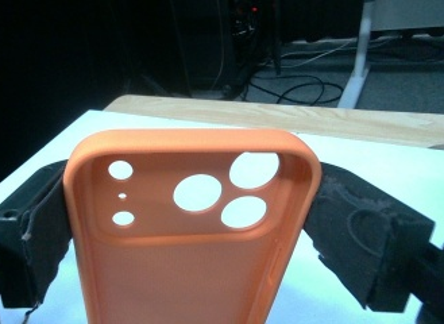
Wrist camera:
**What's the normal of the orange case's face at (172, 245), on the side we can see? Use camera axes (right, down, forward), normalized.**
x=0.22, y=0.41, z=-0.89

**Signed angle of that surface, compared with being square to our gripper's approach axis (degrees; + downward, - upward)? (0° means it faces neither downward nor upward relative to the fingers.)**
6

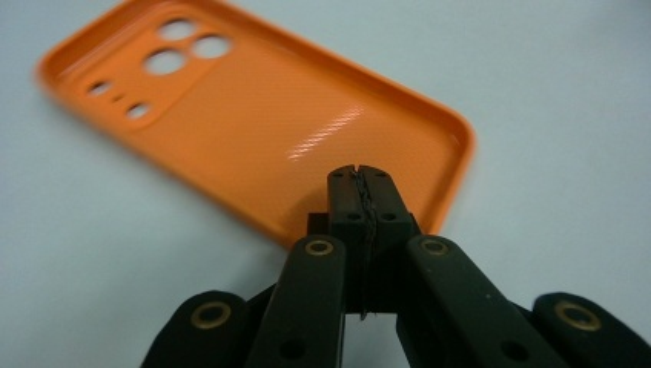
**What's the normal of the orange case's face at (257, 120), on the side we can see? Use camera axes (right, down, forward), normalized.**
x=0.07, y=-0.46, z=-0.89

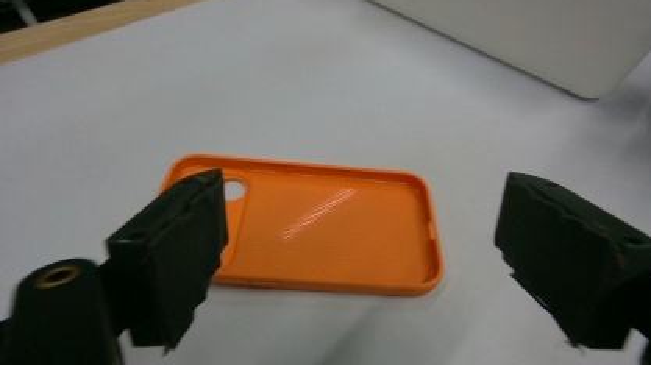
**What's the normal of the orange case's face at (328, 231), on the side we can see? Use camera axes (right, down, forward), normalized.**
x=0.06, y=-0.61, z=-0.79

